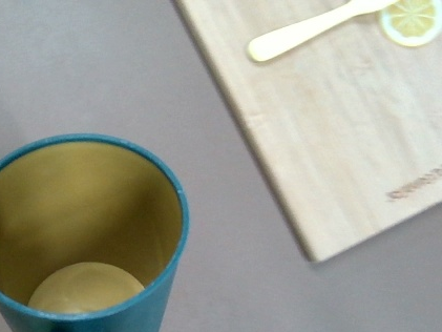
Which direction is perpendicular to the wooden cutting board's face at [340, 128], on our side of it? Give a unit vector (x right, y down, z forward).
x=0.26, y=-0.23, z=-0.94
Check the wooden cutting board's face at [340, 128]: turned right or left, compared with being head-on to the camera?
Right.
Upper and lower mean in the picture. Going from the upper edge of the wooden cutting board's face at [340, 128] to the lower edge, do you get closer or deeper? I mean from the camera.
Closer.
